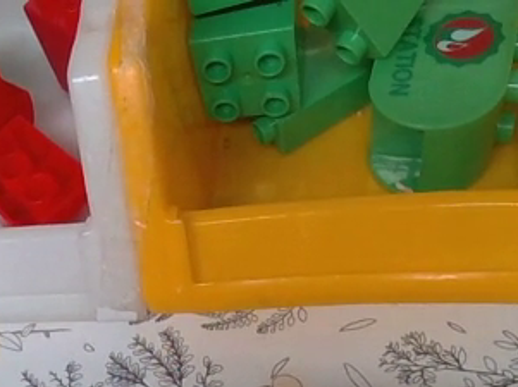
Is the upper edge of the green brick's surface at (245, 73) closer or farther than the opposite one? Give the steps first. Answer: Normal (right, down, forward): [-0.06, 0.73, -0.69]
Result: Closer
